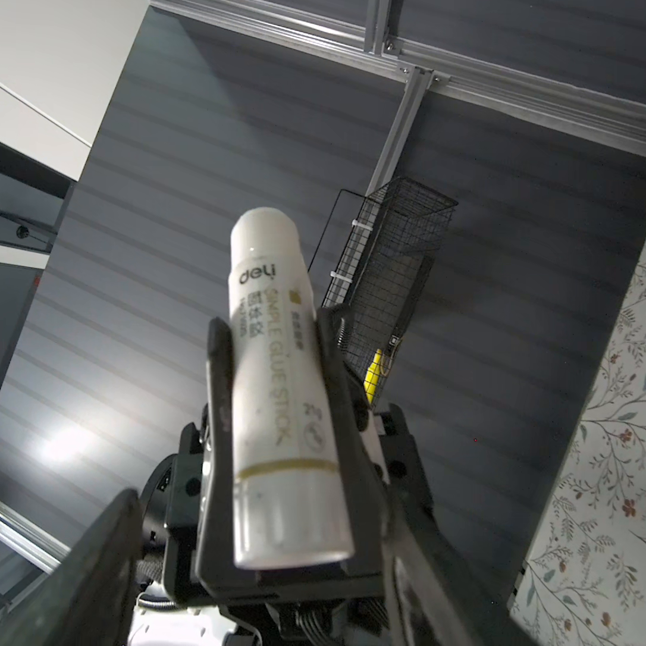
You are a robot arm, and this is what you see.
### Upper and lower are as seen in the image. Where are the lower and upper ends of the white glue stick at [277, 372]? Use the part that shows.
[289, 567] and [267, 207]

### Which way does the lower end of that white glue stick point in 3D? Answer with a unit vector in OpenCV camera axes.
(0.12, 0.88, -0.47)

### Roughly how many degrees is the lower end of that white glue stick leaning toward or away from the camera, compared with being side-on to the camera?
26° toward

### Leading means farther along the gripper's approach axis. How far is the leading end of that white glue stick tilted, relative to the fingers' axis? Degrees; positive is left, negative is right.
2

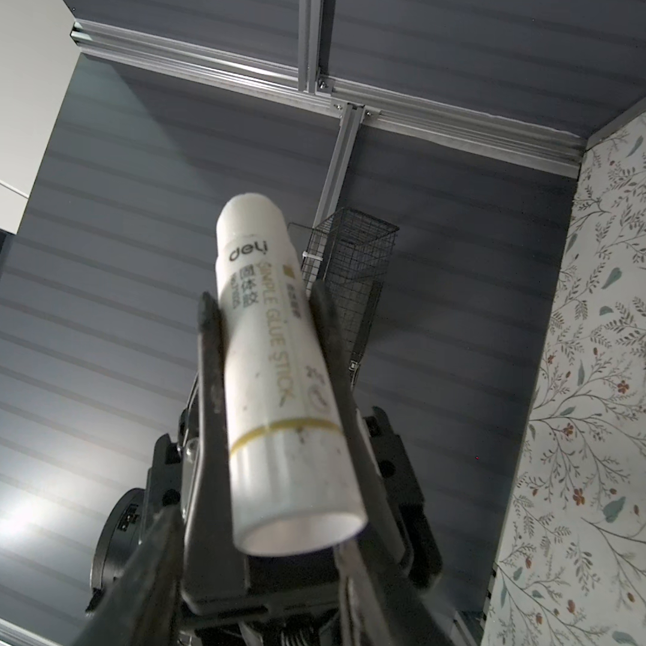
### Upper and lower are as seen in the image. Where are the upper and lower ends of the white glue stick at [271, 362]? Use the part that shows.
[246, 193] and [300, 553]

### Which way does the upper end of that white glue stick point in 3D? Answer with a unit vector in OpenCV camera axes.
(-0.21, -0.80, 0.56)

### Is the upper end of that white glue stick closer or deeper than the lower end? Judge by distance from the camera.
Deeper

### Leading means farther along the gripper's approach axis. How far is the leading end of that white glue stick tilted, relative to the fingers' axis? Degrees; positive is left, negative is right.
7

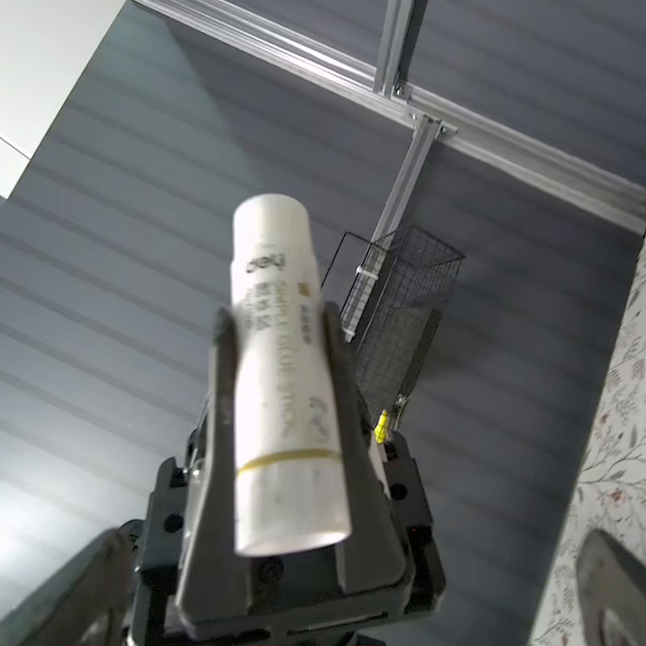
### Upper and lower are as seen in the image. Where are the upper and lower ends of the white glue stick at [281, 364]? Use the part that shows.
[268, 194] and [296, 552]

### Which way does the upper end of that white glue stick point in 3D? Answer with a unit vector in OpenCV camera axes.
(-0.12, -0.88, 0.47)

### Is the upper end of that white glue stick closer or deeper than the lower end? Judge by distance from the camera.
Deeper

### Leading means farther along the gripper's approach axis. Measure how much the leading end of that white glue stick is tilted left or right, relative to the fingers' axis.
10° left

